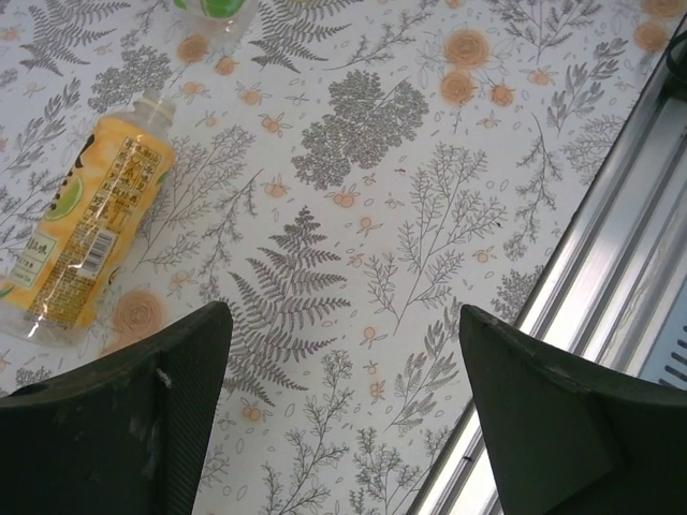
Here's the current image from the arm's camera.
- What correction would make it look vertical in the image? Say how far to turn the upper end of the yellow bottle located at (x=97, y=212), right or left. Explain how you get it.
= Ends: upper (x=162, y=95); lower (x=27, y=340)
Result: Turn it left by 29 deg.
